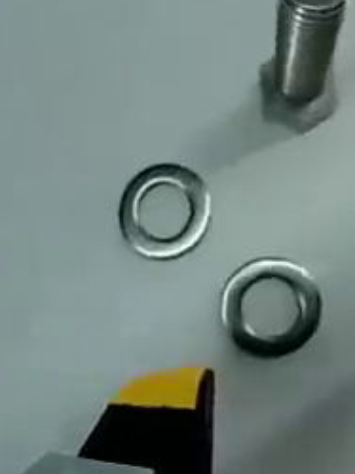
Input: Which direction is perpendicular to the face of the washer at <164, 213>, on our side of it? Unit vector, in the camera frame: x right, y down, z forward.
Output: x=-0.23, y=-0.13, z=-0.96
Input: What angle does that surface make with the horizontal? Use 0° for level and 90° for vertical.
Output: 1°
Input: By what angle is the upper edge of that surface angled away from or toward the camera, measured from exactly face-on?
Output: away from the camera by 11°
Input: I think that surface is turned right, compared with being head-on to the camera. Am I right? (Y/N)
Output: N
